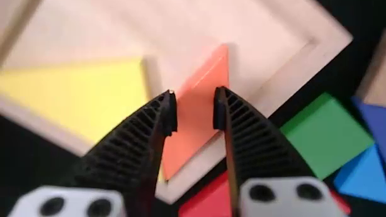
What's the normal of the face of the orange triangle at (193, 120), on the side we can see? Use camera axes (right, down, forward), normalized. (-0.01, 0.56, -0.83)
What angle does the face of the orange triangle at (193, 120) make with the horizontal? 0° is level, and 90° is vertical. 5 deg
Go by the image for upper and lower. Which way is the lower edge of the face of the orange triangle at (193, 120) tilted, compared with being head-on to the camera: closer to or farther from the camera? farther
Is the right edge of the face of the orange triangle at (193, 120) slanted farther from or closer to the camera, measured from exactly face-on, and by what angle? closer by 1 deg
